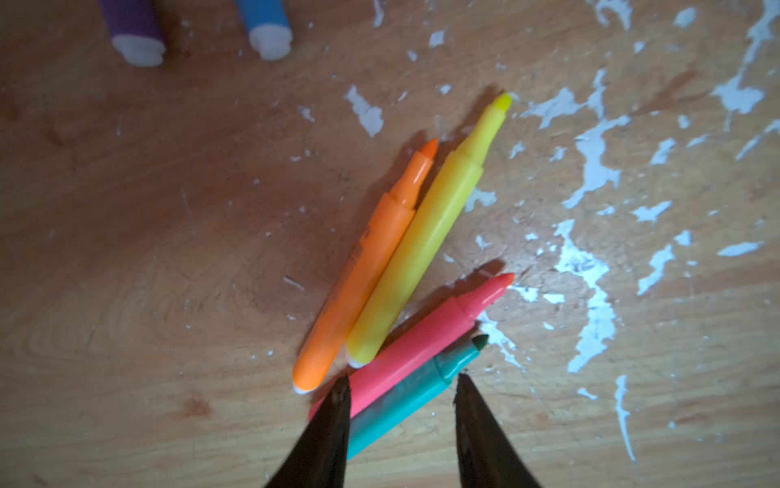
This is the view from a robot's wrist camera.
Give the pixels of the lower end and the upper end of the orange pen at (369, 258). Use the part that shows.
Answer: (298, 393) and (433, 138)
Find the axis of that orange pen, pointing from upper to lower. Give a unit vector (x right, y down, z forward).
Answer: [-0.48, 0.84, 0.26]
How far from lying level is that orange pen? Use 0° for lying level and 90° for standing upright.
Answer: 1 degree
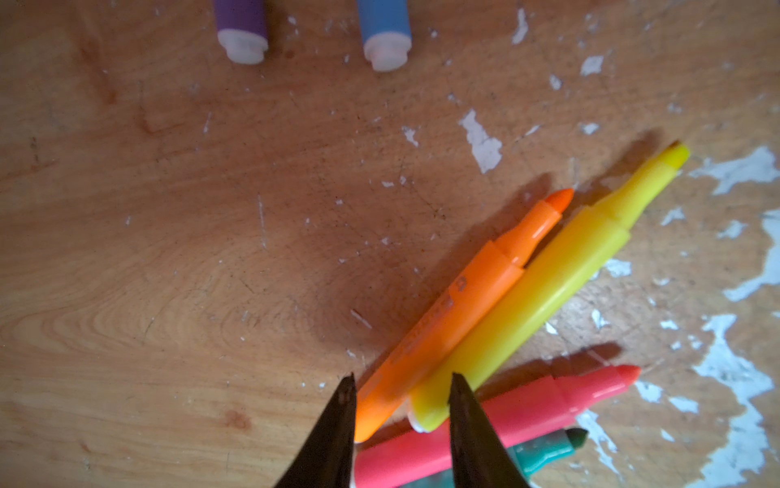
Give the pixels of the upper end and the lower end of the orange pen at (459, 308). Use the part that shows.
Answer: (569, 187) and (348, 430)
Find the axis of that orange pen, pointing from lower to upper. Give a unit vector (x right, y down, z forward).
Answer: [0.60, -0.74, -0.30]
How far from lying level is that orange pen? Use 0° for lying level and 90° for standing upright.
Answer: 2 degrees
